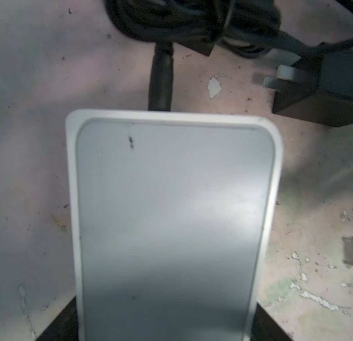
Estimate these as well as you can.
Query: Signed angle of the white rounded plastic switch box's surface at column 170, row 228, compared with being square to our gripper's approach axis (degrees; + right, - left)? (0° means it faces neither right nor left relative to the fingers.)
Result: -2
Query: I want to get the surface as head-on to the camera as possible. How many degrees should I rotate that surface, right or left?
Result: Turn it left by 2 deg.
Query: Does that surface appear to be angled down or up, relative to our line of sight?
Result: Down.
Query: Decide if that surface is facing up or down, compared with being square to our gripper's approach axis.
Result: Up.
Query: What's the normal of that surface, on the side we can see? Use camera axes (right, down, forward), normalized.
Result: (0.06, 0.11, -0.99)
